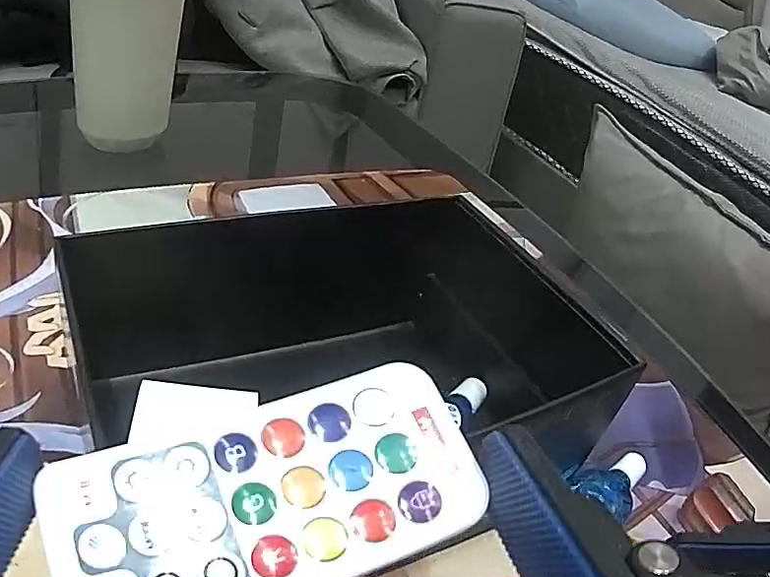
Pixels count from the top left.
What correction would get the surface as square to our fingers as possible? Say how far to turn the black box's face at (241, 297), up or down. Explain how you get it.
Normal (right, down, forward): x=0.51, y=0.56, z=-0.66
Fingers: x=-0.20, y=-0.30, z=0.93
Result: turn it up by 19 deg
